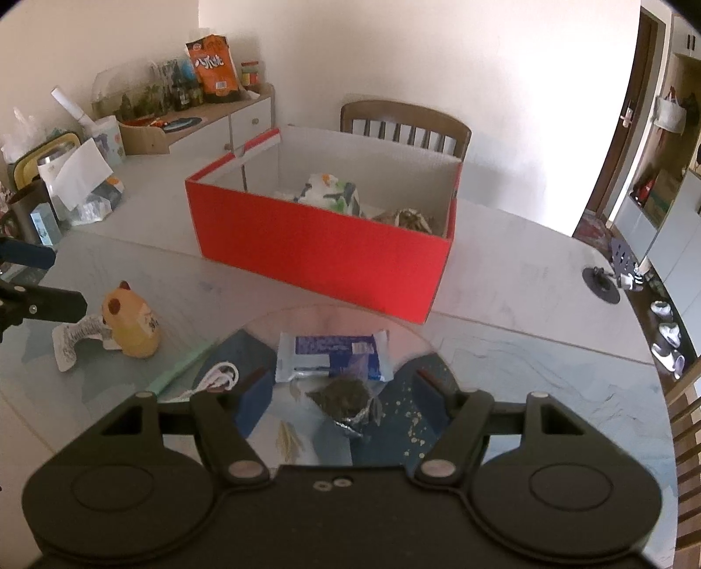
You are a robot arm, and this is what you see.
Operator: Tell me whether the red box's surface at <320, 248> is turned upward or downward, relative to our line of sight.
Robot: downward
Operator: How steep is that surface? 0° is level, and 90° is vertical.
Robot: 87 degrees
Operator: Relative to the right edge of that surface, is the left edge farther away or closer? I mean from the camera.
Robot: farther away
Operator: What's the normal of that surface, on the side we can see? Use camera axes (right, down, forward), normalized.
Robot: [-0.33, 0.67, -0.66]
